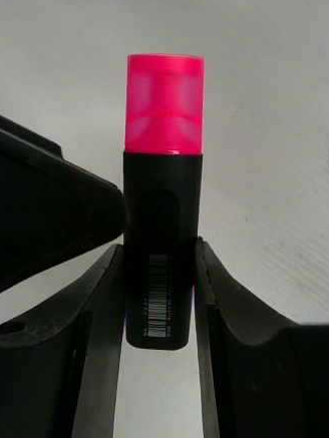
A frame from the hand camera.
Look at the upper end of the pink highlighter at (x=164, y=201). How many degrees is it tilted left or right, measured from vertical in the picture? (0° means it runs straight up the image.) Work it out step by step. Ends: upper (x=169, y=54); lower (x=158, y=348)
Result: Right by 2°.
